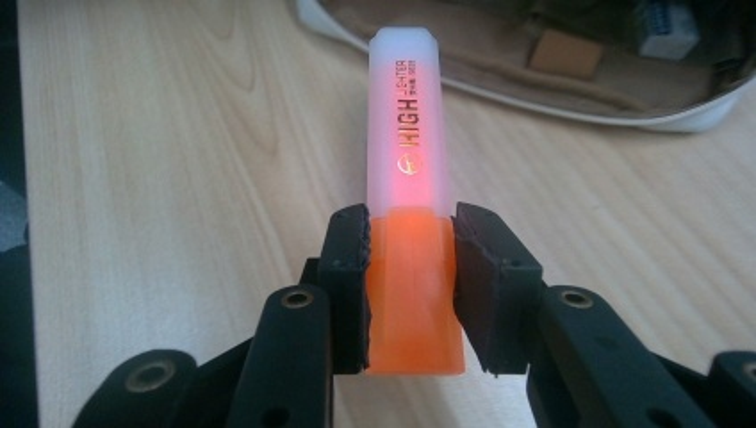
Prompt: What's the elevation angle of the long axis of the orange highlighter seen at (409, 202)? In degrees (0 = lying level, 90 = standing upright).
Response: 2°

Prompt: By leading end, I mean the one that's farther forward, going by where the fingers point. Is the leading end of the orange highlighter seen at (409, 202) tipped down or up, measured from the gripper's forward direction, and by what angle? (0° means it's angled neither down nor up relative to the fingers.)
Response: 43° up

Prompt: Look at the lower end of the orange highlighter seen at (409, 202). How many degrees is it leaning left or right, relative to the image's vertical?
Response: 2° right

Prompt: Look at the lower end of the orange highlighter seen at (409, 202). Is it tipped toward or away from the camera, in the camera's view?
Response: Toward the camera

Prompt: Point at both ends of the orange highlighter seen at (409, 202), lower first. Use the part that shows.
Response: (416, 374) and (402, 27)

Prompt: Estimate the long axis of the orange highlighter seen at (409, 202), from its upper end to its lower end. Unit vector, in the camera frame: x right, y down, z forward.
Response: x=-0.01, y=0.88, z=-0.48

